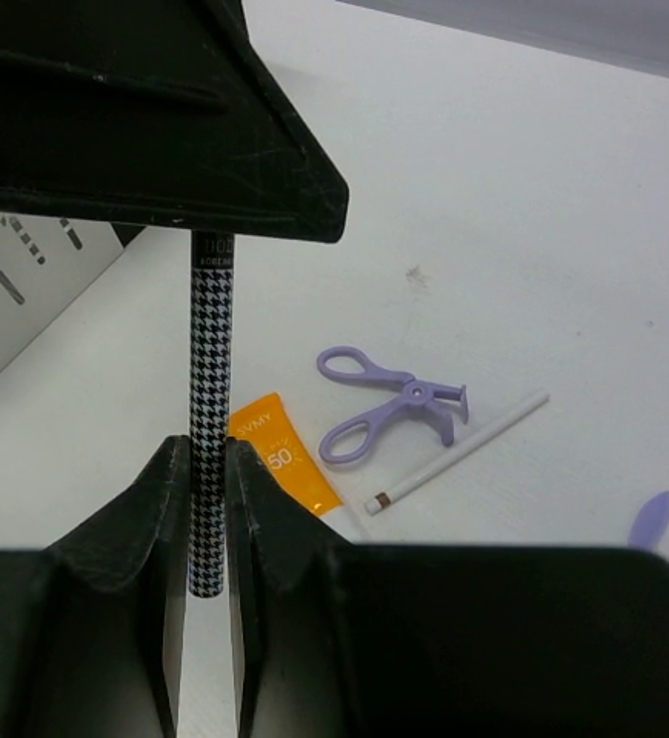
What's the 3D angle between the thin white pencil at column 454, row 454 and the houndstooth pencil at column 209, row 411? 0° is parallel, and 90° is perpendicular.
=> 57°
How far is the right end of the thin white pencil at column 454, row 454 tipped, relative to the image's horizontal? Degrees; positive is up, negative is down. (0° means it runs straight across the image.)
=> 34
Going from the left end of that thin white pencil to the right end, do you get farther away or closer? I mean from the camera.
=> Farther away
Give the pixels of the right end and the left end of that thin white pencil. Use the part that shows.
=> column 547, row 393 and column 368, row 512
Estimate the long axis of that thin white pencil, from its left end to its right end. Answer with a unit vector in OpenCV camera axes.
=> (0.81, -0.53, 0.23)
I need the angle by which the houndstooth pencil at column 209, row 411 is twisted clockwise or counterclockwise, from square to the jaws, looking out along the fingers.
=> 3° clockwise
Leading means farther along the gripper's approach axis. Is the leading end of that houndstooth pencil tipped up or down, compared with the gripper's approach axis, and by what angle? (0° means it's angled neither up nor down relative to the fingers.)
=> 47° up
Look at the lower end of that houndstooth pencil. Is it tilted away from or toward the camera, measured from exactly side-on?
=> Away from the camera
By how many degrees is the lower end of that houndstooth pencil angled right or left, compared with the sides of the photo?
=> 2° left
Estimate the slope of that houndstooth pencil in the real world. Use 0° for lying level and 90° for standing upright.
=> 36°
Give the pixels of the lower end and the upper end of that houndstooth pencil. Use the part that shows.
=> column 203, row 597 and column 215, row 233
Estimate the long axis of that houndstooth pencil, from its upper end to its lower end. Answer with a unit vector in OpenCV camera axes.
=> (-0.05, 0.99, 0.10)
